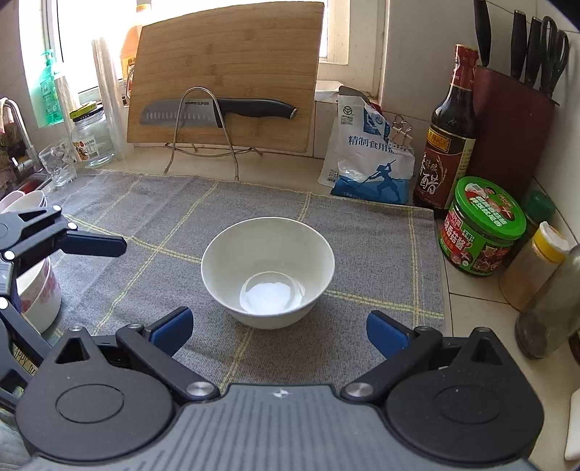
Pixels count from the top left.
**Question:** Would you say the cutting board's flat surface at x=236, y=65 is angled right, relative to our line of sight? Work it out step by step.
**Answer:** Normal (right, down, forward): x=-0.24, y=0.29, z=-0.93
Result: No.

